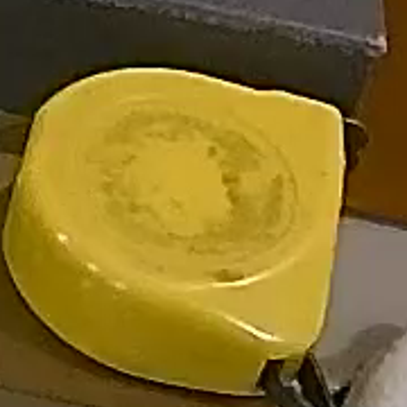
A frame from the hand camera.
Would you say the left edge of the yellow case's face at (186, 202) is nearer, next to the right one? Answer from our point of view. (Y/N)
Y
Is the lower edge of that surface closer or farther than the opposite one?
closer
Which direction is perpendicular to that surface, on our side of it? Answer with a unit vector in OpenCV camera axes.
x=0.24, y=-0.67, z=-0.71
